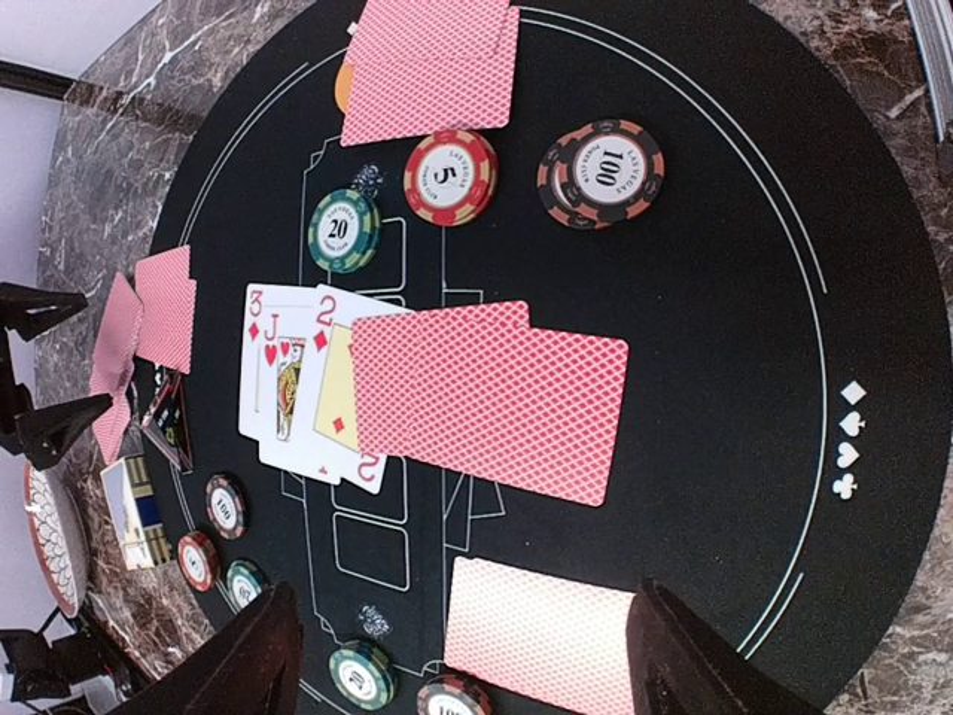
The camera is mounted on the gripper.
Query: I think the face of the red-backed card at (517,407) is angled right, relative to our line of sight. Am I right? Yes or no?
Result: No.
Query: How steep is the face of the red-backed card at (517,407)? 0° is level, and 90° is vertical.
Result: 0 degrees.
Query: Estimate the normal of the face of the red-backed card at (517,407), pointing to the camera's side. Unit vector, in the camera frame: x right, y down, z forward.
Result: (-0.45, 0.03, -0.89)
